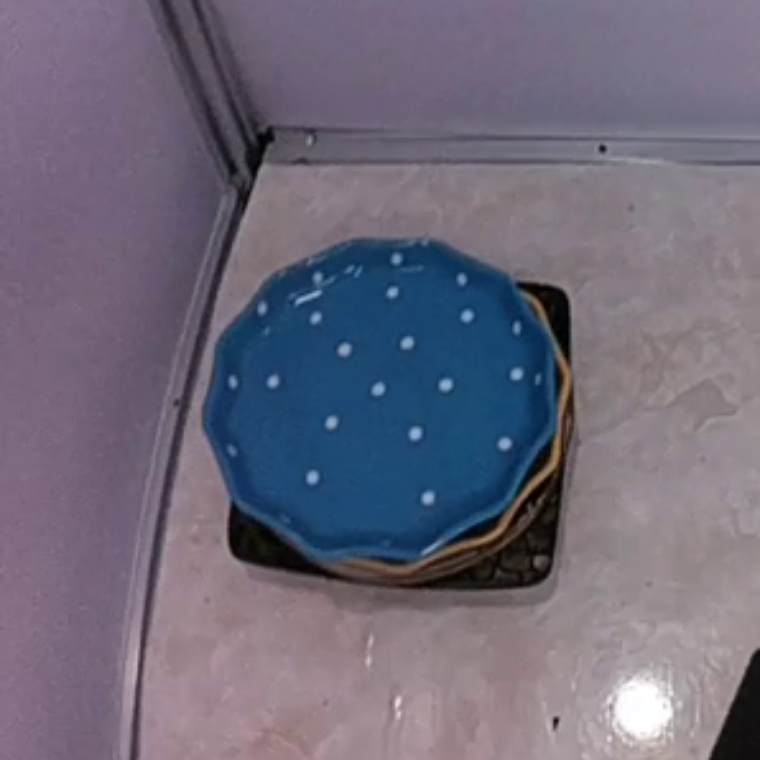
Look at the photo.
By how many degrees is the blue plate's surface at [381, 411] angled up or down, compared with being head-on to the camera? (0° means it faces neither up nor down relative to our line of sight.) up by 28°
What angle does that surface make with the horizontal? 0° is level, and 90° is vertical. 5°
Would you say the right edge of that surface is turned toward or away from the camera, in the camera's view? toward the camera
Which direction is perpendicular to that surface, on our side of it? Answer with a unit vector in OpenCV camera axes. (-0.16, -0.50, -0.85)
